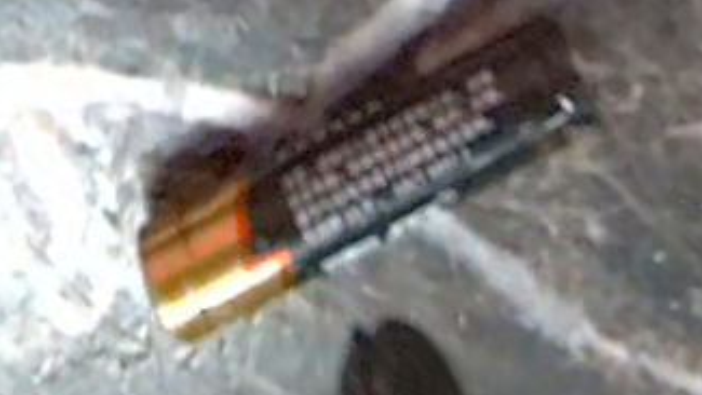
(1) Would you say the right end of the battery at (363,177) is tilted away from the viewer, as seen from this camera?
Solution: no
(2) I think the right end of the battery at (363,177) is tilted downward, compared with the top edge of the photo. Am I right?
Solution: no
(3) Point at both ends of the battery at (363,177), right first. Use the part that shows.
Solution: (576,61) and (149,294)
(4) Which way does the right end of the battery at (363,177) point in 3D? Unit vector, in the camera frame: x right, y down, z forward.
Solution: (0.88, -0.44, -0.18)
